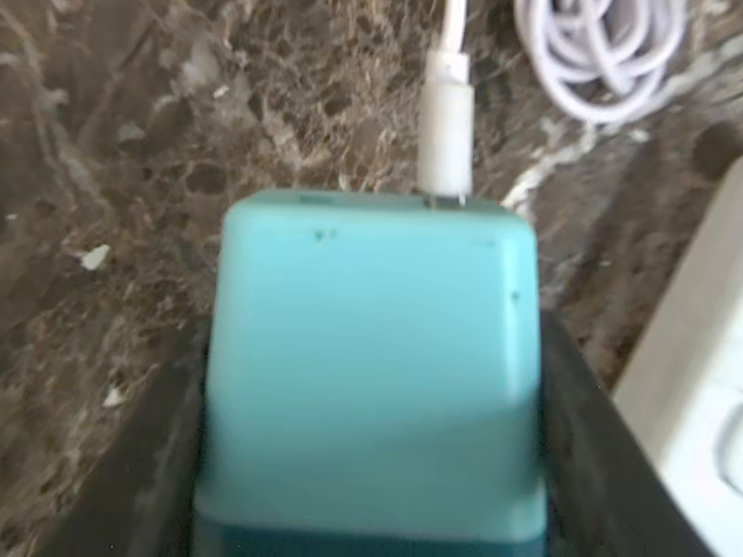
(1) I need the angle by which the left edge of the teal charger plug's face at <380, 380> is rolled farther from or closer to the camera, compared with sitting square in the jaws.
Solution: Farther by 2 degrees.
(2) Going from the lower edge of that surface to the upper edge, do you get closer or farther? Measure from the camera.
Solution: Closer.
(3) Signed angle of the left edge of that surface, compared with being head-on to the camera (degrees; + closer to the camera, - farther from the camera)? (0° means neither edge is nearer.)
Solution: 0
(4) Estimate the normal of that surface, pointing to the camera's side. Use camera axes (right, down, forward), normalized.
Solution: [-0.02, 0.17, -0.99]
